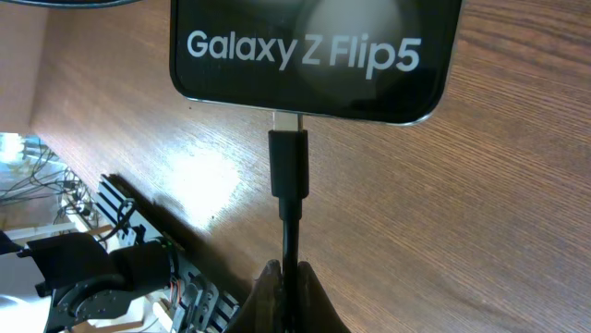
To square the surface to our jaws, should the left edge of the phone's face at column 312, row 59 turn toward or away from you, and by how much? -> turn it toward me by 19 degrees
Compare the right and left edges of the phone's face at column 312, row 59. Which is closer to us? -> right
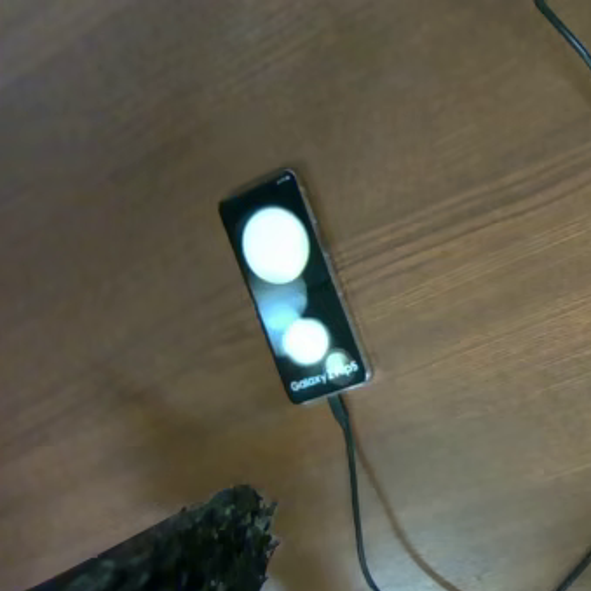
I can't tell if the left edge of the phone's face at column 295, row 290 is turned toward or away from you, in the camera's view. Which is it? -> away
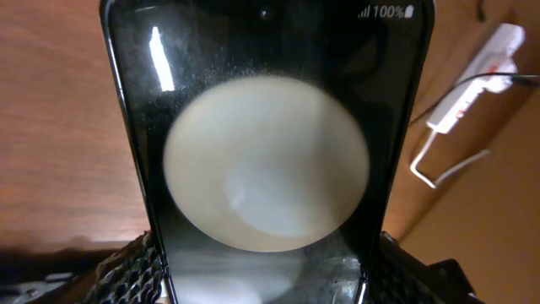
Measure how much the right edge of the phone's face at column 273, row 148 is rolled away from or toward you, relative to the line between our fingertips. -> away by 1 degree
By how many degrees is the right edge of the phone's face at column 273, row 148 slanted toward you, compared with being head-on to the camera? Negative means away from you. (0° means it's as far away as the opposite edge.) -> -1
